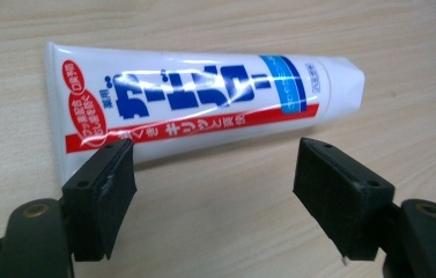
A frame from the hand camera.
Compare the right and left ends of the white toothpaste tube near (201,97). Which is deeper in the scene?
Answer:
right
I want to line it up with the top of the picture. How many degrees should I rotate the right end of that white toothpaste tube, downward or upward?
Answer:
turn it 3 degrees down
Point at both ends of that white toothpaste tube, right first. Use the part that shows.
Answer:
(363,90) and (49,105)
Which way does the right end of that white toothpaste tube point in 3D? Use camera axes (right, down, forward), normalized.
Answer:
(0.96, -0.08, 0.27)
